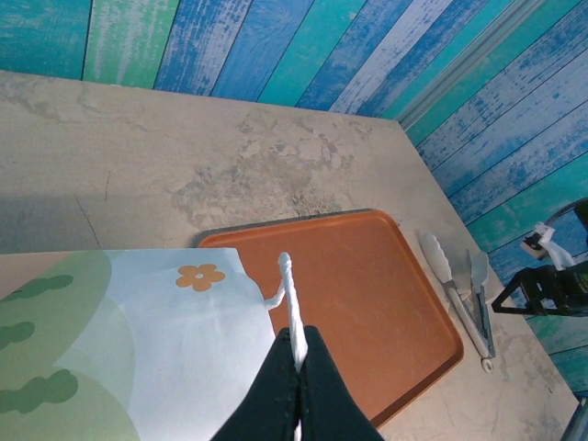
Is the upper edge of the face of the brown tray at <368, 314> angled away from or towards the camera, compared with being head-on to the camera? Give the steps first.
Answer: Normal (right, down, forward): (0.51, -0.51, -0.69)
Result: away from the camera
